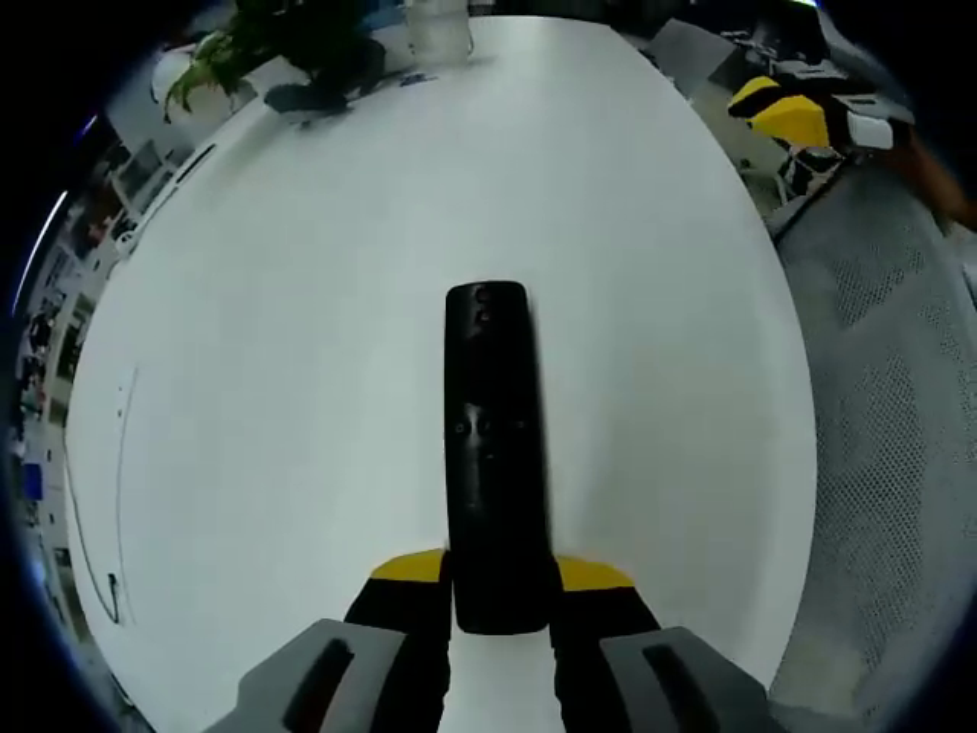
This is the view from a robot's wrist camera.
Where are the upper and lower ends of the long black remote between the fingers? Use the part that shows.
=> (483, 281) and (501, 634)
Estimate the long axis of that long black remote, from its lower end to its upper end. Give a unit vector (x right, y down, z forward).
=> (-0.04, -0.93, 0.35)
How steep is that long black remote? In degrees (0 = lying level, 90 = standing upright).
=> 0 degrees
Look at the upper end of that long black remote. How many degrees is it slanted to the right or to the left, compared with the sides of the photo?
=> 3 degrees left
